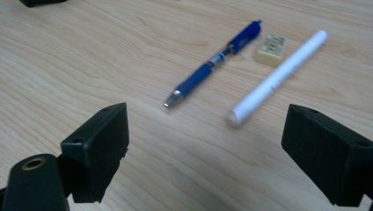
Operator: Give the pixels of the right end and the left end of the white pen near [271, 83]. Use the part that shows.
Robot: [325, 32] and [228, 124]
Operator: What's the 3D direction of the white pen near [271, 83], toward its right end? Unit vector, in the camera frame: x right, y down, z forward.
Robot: x=0.73, y=-0.58, z=0.37
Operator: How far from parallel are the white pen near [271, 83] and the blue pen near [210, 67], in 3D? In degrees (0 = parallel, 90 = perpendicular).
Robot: 4 degrees
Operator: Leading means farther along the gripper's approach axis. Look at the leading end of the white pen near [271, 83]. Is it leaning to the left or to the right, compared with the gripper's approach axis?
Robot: to the right
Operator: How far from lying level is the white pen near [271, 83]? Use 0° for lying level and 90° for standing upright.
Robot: 1 degree
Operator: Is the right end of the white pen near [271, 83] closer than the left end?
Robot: no
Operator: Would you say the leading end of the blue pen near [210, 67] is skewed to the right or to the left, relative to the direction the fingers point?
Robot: to the right
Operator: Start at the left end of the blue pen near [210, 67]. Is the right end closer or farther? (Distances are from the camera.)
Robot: farther
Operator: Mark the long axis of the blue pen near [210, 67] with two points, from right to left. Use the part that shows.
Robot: [261, 22] and [164, 105]
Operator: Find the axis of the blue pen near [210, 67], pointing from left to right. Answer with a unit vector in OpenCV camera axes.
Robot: x=0.68, y=-0.62, z=0.38
